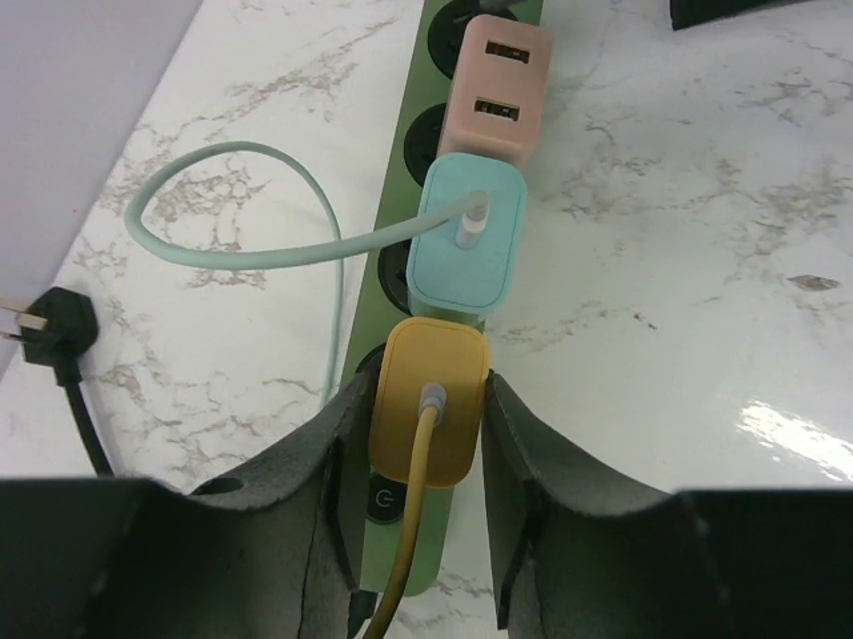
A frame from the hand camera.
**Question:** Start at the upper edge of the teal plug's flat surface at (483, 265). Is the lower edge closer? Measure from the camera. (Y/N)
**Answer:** Y

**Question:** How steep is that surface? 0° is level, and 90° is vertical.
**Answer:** 17°

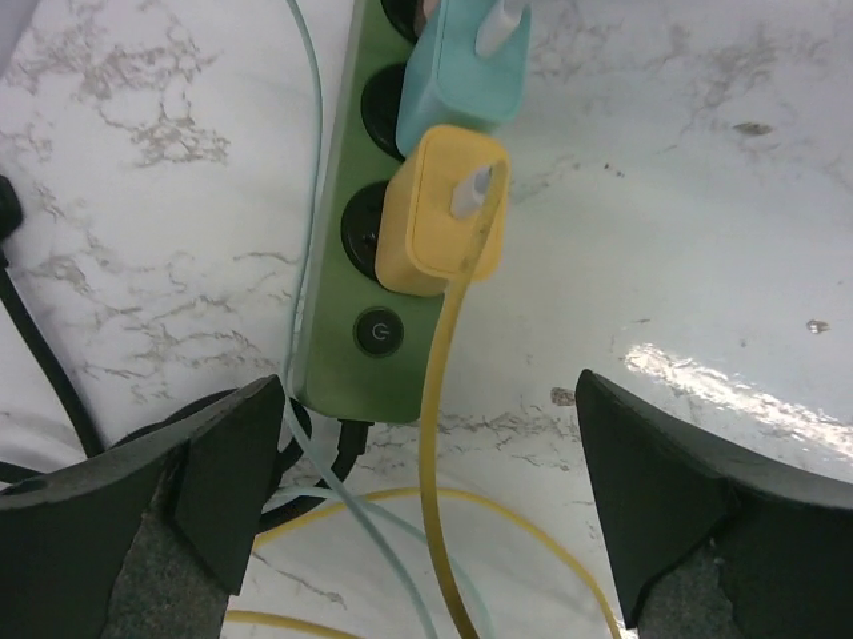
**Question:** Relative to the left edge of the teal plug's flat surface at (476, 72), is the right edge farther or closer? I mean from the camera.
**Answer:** Farther

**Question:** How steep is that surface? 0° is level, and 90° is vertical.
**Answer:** 22°

